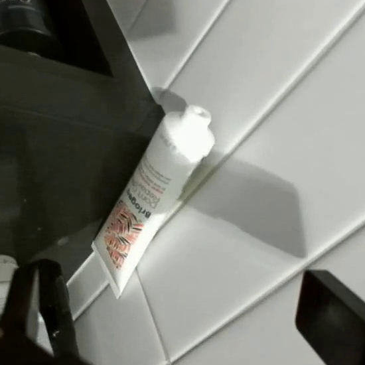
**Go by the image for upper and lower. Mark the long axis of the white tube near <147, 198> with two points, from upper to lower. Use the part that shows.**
<200, 106> and <98, 285>

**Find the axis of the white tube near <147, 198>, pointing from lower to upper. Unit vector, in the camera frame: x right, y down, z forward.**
(0.43, -0.73, -0.53)

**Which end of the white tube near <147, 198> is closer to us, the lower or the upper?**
upper

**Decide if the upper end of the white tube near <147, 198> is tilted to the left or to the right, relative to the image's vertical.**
right

